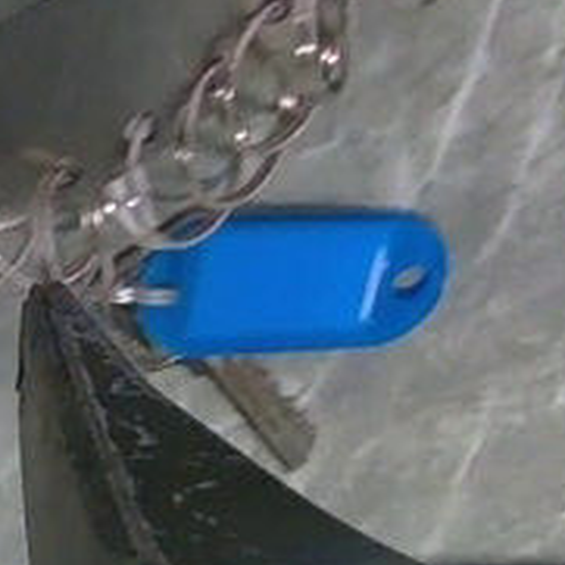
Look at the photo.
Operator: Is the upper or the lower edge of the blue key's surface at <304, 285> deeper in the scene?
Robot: Lower.
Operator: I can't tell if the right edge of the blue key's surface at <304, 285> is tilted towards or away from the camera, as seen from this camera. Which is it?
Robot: Away.
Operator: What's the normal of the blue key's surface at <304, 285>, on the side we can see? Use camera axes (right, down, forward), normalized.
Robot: x=0.46, y=0.46, z=-0.76
